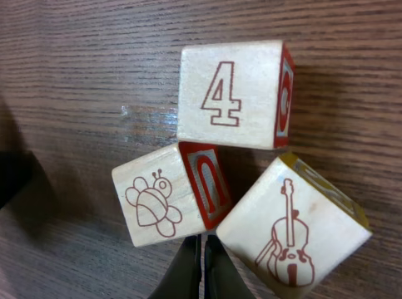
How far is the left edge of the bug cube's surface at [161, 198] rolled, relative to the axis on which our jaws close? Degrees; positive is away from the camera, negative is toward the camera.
25
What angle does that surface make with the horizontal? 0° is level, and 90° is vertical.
0°
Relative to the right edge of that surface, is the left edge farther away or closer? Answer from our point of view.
farther away
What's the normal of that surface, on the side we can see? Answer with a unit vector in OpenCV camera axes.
(-0.43, 0.08, -0.90)
